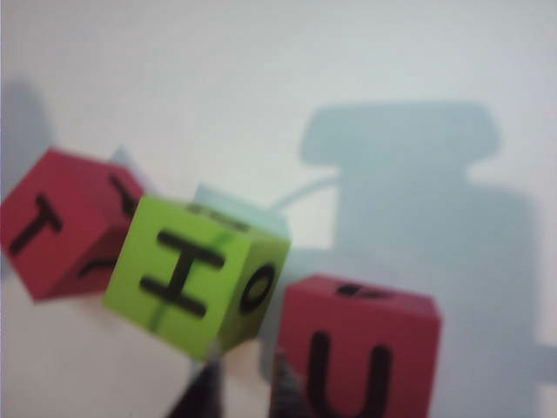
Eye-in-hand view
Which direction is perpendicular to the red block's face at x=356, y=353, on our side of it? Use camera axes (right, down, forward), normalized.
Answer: x=-0.30, y=-0.09, z=-0.95
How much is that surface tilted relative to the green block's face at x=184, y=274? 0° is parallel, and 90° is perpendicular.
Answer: 1 degree.
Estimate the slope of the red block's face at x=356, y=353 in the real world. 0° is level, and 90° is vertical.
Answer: 1 degree.
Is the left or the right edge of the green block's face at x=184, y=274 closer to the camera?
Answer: Right.
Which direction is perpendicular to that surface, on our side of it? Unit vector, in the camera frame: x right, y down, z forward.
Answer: x=-0.31, y=-0.09, z=-0.95
